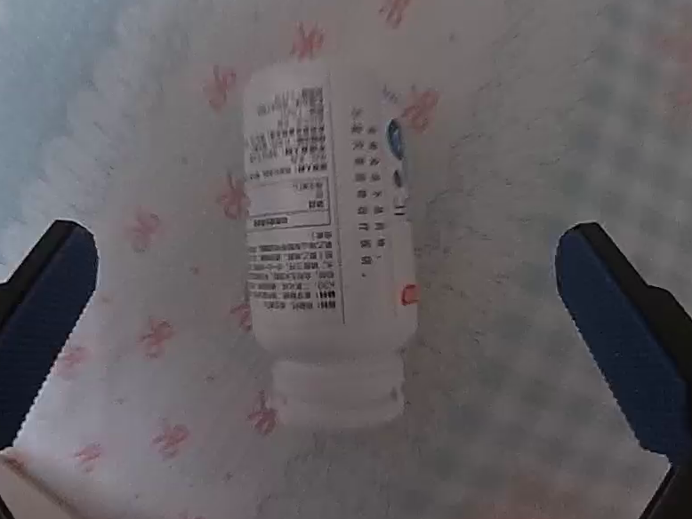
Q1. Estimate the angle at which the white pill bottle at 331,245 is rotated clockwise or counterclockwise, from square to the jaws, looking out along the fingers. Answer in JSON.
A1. {"direction": "CCW", "degrees": 7}

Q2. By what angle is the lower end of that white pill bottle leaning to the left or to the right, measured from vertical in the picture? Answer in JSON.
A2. {"direction": "right", "degrees": 6}

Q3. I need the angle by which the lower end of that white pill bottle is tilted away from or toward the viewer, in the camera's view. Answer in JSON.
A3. {"direction": "away", "degrees": 1}

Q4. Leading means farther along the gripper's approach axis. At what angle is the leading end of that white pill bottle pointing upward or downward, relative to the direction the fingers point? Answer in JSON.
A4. {"direction": "up", "degrees": 58}

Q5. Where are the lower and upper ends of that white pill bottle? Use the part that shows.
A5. 351,429 and 311,59

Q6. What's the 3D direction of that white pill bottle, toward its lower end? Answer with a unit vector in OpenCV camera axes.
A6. (0.11, 0.99, 0.04)

